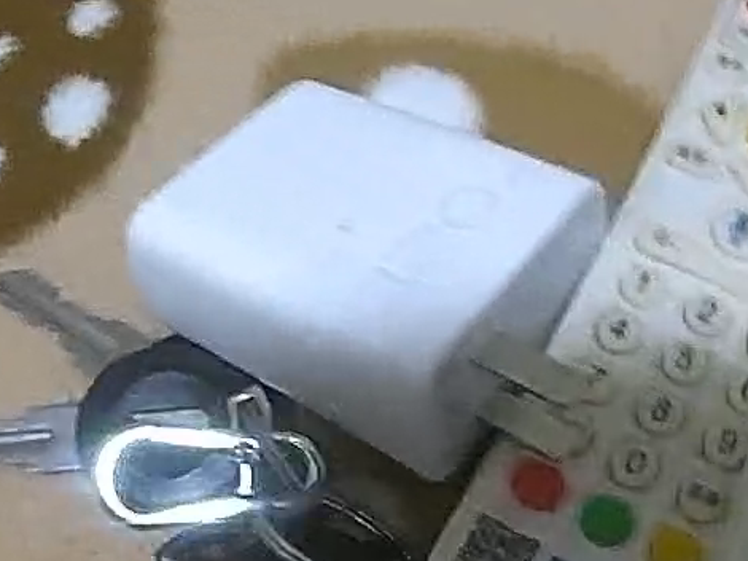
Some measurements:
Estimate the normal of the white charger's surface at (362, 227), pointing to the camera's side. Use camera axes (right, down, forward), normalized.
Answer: [-0.11, -0.70, -0.71]
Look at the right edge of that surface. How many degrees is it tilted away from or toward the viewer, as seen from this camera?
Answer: toward the viewer by 10 degrees
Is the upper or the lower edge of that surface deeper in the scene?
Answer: the upper edge
